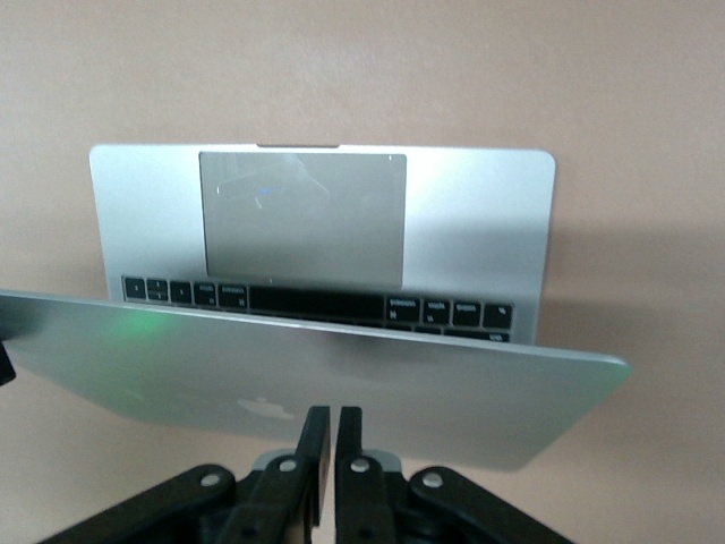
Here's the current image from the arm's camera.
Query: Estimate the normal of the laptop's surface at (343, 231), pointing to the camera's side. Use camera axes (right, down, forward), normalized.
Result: (-0.19, 0.24, -0.95)
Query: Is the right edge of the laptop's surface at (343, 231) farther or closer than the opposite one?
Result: Closer.
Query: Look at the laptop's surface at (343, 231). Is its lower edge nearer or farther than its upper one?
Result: Farther.
